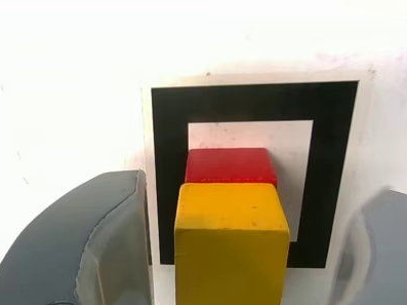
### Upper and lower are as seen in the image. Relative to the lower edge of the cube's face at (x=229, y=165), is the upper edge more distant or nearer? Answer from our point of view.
More distant

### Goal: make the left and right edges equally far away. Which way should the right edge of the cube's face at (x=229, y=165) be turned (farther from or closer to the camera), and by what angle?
Turn it closer to the camera by 3 degrees

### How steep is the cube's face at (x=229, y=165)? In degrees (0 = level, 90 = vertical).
90 degrees

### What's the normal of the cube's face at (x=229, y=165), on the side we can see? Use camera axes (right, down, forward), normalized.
(-0.01, -0.94, -0.33)

